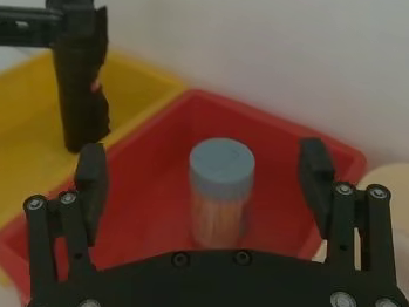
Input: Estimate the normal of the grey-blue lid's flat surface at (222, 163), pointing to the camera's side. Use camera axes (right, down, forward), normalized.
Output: [0.05, -0.59, -0.81]
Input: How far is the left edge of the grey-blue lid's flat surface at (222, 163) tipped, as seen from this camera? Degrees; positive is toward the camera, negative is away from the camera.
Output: 5
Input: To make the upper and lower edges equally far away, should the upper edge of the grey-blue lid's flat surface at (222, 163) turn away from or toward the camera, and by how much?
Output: Turn it 35 degrees toward the camera
